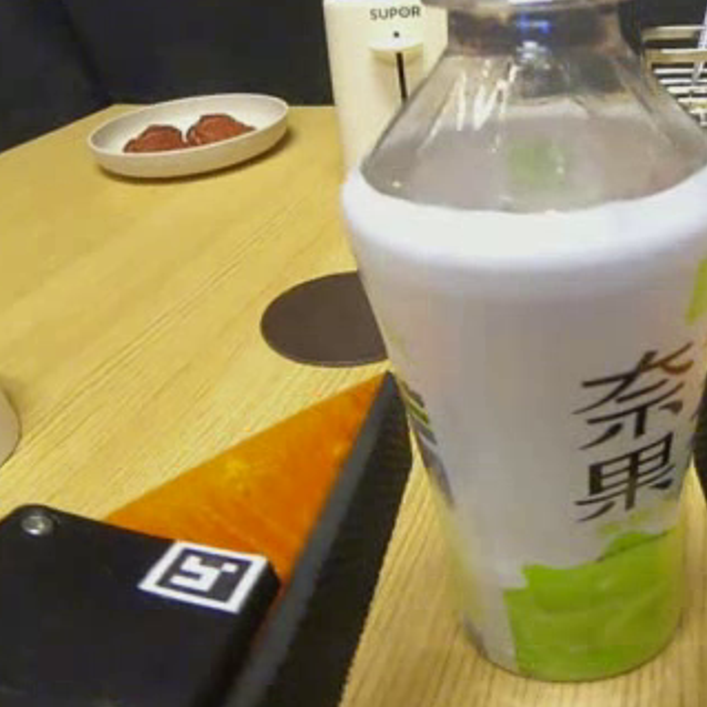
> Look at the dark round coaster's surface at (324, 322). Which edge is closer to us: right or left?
right
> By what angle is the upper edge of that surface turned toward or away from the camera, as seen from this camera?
away by 55°
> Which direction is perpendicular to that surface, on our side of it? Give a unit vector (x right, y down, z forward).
(-0.16, -0.78, -0.61)
